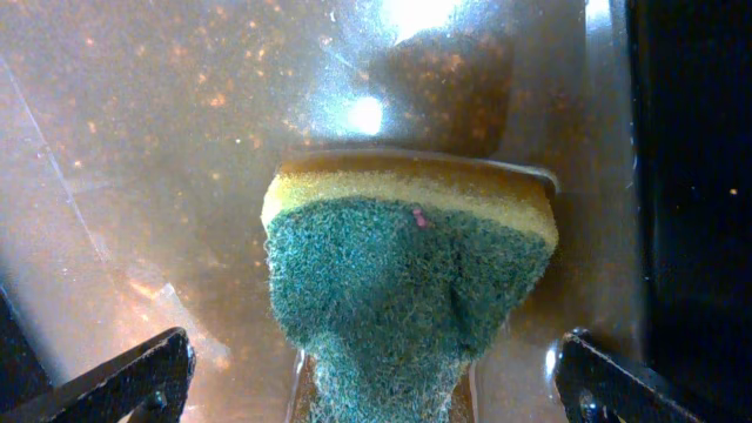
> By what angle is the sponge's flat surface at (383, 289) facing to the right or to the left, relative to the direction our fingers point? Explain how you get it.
Normal (right, down, forward): x=-0.10, y=0.27, z=-0.96
Fingers: x=0.00, y=-0.42, z=0.91
Result: left by 6 degrees
